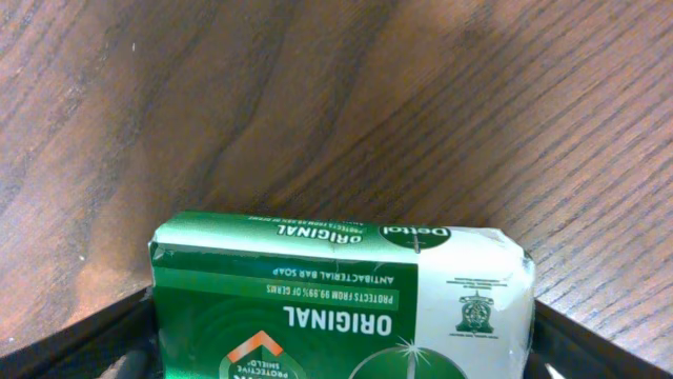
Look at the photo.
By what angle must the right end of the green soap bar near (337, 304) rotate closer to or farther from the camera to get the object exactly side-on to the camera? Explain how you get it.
Ends: right (538, 301); left (137, 305)
Axis, left to right (right, down, forward): (1.00, -0.04, -0.09)
Result: turn it 7° farther from the camera

